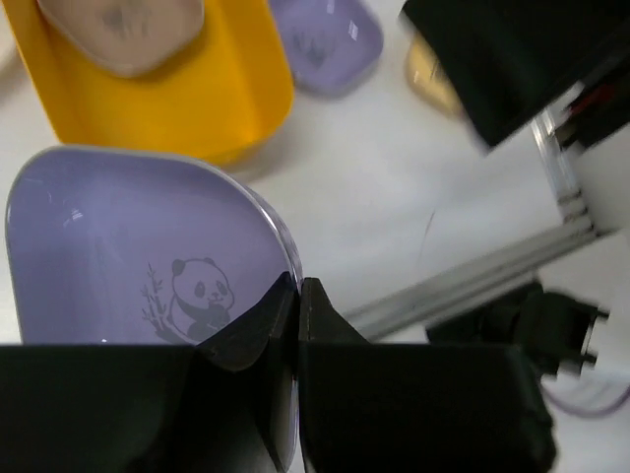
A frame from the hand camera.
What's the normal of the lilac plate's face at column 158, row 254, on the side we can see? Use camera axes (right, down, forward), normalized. [-0.15, 0.19, -0.97]
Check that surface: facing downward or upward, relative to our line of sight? down
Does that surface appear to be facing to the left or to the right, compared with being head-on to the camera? left
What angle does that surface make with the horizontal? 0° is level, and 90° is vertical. 31 deg
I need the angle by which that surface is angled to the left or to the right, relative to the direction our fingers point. 10 deg left
